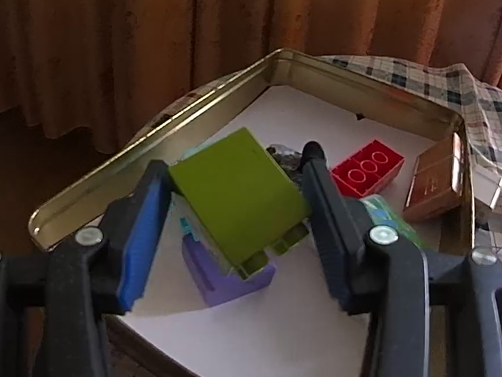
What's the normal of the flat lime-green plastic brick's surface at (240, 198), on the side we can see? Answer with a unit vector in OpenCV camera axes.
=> [0.06, -0.38, -0.92]
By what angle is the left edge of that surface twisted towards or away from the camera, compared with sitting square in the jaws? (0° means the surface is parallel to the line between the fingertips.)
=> 0 degrees
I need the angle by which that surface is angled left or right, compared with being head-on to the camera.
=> 2 degrees right
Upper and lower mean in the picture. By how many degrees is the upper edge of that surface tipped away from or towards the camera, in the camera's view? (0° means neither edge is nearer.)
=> 20 degrees away from the camera
